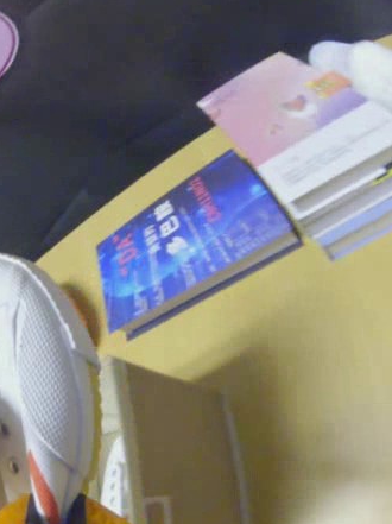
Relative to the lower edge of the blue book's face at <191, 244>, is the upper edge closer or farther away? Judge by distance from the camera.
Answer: Farther away
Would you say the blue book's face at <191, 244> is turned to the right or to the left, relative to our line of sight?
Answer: To the left
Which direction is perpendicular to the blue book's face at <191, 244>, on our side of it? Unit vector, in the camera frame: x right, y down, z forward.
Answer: [-0.55, -0.42, -0.72]
